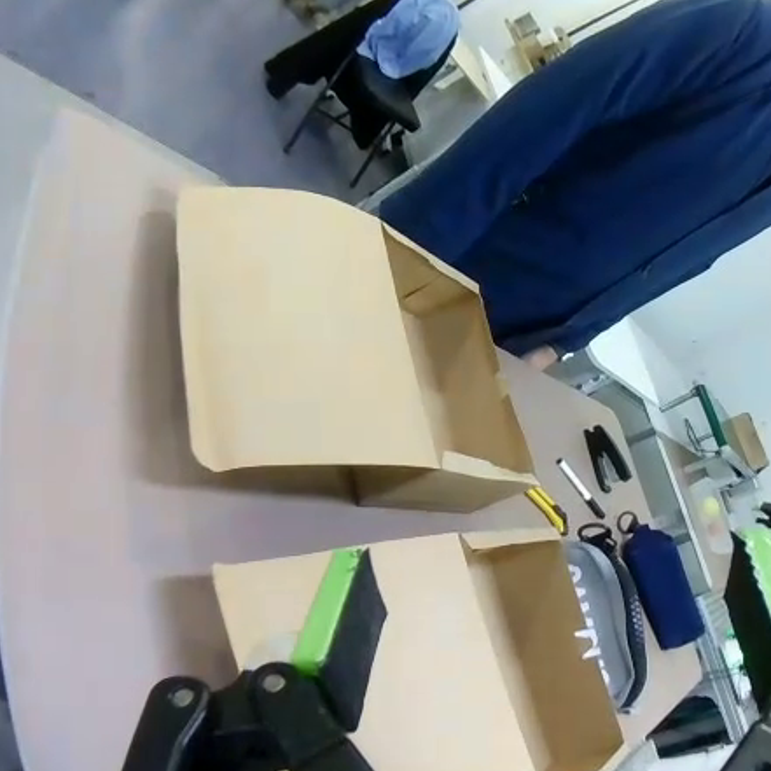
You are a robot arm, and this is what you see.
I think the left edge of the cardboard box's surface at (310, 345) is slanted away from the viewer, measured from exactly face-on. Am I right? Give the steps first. Normal (right, down, forward): x=0.53, y=-0.44, z=-0.73
Result: no
